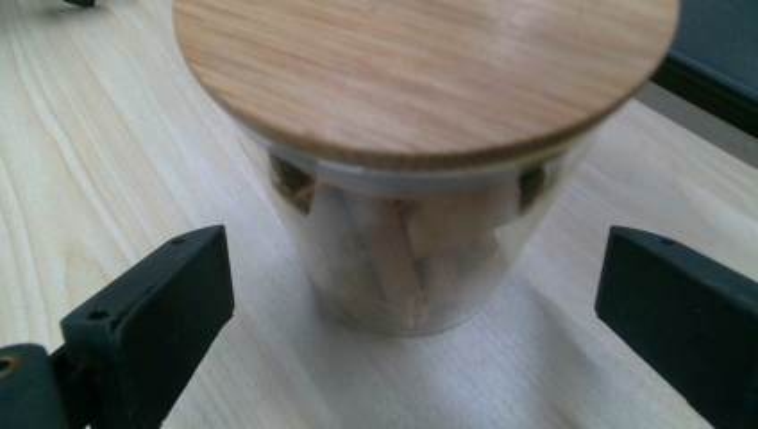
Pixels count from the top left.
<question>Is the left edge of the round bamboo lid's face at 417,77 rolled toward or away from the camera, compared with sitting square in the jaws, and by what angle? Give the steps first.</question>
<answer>Normal (right, down, forward): (-0.05, -0.48, -0.87)
Line between the fingertips: (1.00, 0.01, 0.01)
Result: away by 3°</answer>
